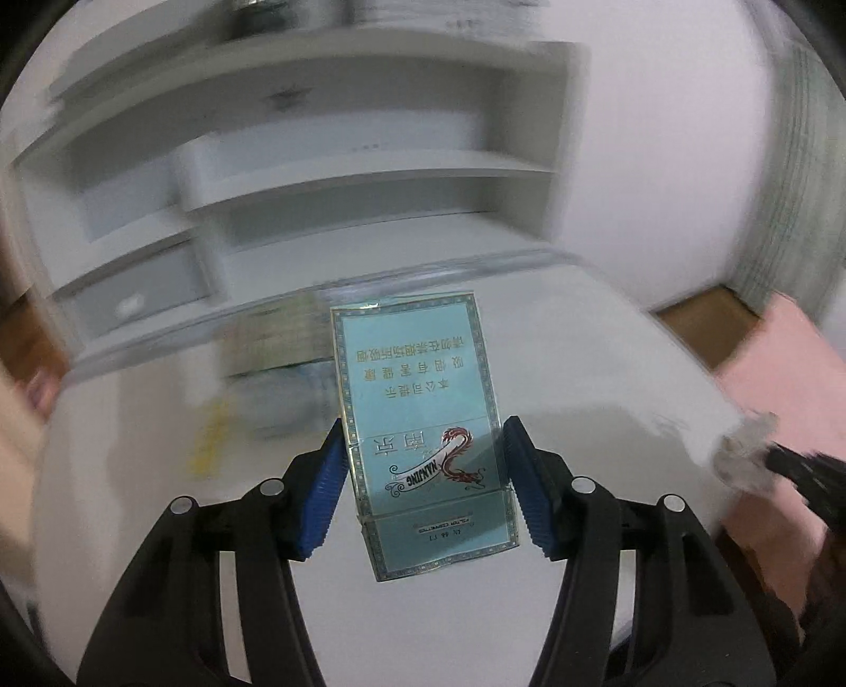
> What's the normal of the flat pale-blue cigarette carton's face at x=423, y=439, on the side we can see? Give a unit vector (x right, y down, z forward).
(0.15, -0.26, -0.95)
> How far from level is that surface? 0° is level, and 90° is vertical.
32 degrees.
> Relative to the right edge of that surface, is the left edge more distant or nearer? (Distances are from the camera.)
Nearer.
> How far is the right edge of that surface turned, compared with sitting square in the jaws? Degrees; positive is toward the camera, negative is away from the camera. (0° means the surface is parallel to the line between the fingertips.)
-8
